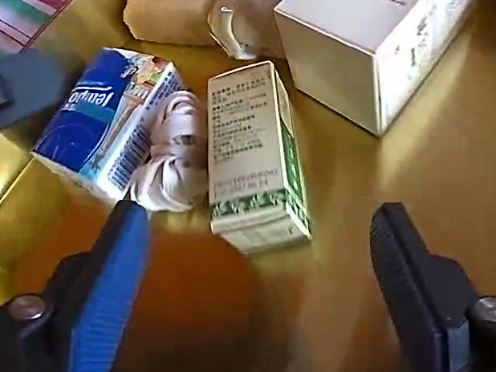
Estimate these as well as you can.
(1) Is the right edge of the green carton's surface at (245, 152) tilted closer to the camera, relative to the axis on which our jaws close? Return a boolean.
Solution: true
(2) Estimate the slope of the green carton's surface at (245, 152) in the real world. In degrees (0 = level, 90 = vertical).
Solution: 5 degrees
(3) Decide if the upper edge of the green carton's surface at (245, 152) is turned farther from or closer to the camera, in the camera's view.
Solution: farther from the camera
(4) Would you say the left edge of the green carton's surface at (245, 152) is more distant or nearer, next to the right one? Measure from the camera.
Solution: more distant
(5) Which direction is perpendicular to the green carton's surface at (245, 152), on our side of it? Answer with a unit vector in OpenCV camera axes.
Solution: x=-0.35, y=-0.42, z=-0.84
